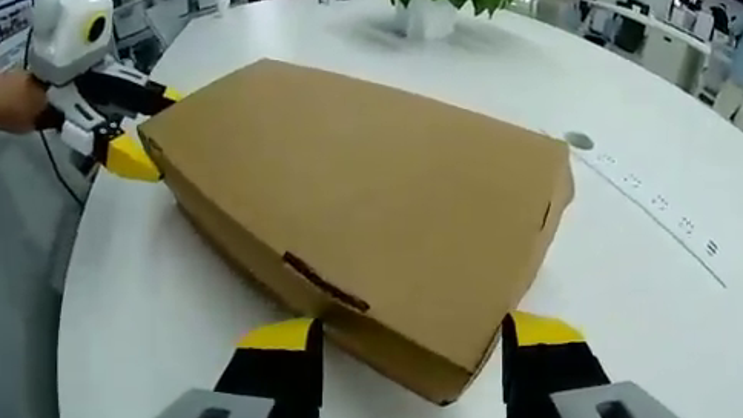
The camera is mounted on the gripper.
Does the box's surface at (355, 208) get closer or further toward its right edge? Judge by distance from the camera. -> closer
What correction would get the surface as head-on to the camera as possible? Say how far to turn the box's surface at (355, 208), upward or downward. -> turn it down by 45°
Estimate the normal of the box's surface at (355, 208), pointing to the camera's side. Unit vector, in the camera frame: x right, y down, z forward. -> [-0.07, -0.70, -0.71]
